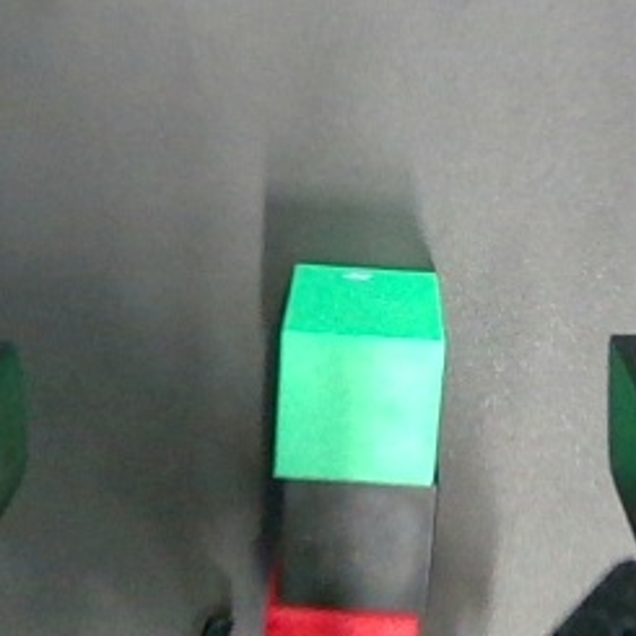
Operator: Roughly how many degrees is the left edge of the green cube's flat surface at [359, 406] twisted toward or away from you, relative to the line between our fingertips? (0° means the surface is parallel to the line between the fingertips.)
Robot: 1° away from me.
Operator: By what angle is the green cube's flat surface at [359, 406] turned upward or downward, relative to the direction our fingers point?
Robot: 2° downward.
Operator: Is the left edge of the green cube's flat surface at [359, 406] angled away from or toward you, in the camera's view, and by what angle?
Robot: 3° away from me.
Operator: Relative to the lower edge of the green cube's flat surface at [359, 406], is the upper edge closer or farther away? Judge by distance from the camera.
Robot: Closer.
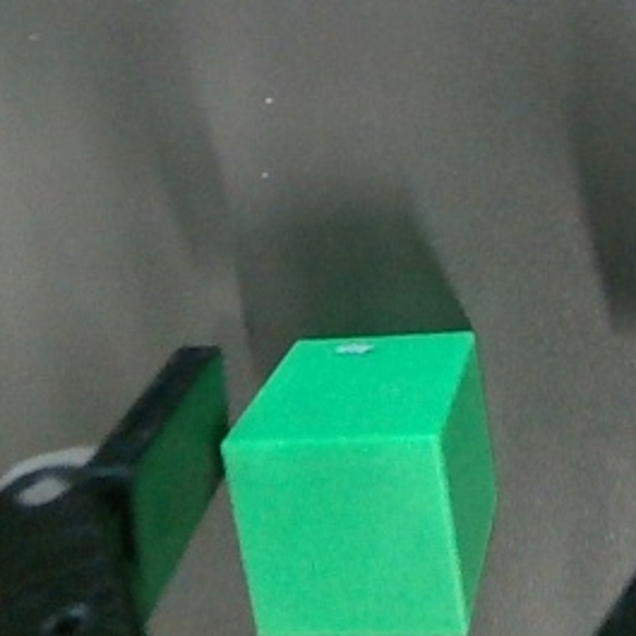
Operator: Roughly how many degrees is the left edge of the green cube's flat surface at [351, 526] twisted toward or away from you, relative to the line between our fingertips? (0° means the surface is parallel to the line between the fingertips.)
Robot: 2° away from me.
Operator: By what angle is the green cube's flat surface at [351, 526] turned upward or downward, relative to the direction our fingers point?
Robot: 5° upward.
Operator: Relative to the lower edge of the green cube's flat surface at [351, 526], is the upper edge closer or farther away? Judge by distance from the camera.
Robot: Closer.
